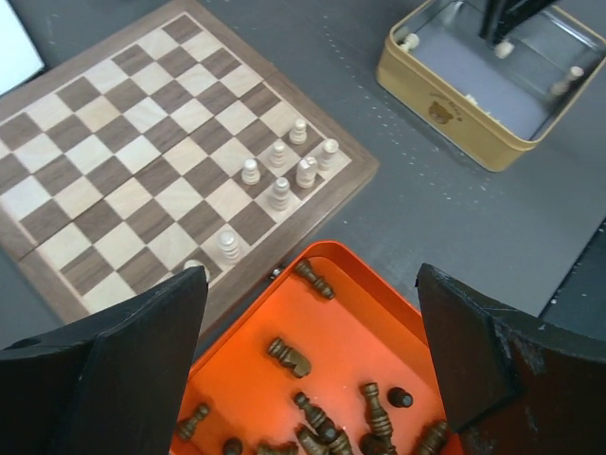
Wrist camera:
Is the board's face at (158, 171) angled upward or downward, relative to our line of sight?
Upward.
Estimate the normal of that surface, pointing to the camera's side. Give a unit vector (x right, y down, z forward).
x=0.09, y=-0.33, z=-0.94
